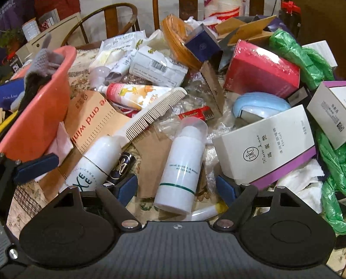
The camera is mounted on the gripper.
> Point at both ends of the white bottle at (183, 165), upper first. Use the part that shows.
(195, 117) and (170, 212)
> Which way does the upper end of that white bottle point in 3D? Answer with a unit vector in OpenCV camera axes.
(0.26, -0.78, 0.57)
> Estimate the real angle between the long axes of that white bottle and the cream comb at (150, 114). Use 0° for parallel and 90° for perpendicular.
39°
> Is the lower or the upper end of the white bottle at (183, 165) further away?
upper
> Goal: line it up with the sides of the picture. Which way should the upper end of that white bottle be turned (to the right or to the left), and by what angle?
turn it 15° left
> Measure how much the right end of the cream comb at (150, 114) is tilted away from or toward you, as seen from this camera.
7° away
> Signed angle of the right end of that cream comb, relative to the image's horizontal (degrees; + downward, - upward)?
-39
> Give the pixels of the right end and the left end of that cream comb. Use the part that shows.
(183, 88) and (117, 142)
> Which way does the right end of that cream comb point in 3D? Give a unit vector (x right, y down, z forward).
(0.75, -0.65, 0.13)
